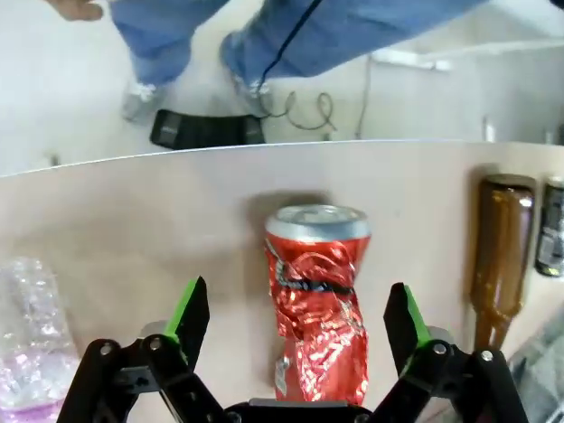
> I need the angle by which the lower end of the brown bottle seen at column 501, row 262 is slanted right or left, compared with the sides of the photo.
5 deg left.
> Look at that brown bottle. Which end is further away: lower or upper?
The lower end.
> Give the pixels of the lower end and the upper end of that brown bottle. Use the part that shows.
column 487, row 350 and column 504, row 174
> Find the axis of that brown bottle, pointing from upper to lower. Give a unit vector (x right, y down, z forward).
x=0.14, y=0.97, z=0.21
